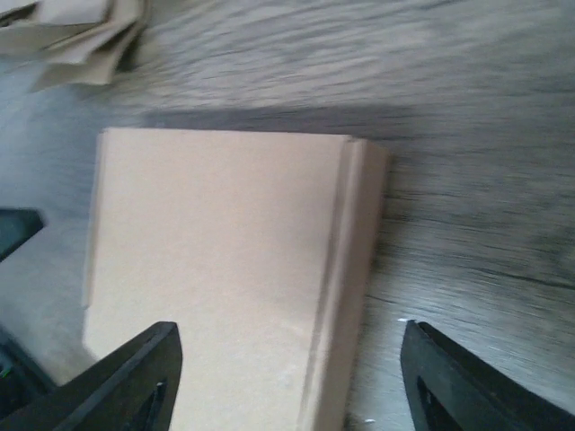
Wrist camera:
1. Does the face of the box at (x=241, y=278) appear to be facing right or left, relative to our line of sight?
Left
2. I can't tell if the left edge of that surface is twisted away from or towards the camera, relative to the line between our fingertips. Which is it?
Away
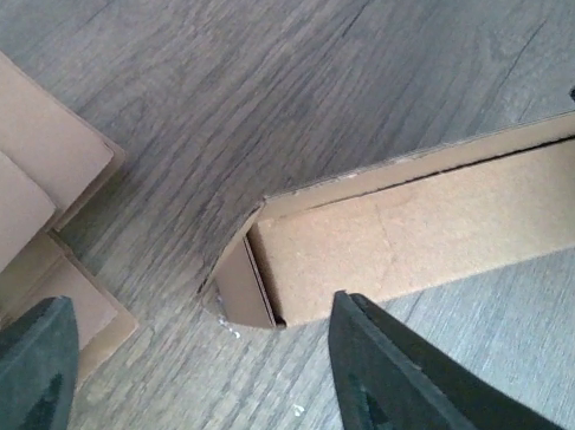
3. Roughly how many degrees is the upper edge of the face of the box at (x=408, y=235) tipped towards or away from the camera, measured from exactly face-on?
10° away
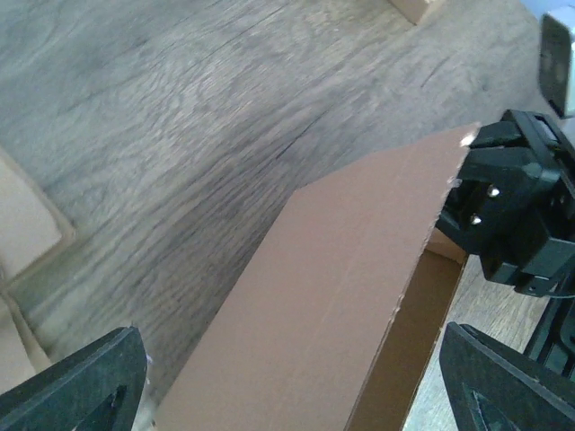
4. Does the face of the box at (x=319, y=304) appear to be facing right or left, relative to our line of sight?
Left
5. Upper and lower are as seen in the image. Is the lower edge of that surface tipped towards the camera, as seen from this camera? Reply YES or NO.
YES
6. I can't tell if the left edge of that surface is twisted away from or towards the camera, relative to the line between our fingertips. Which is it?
Away
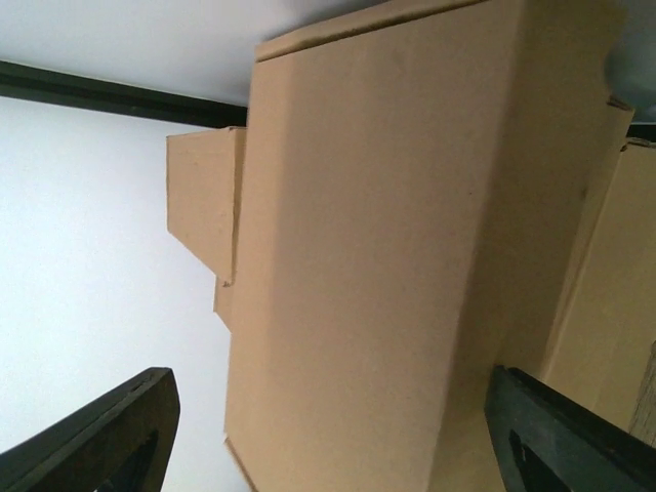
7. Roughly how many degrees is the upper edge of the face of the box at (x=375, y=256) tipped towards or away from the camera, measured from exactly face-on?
4° towards
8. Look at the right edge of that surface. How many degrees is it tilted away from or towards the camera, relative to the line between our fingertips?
55° towards
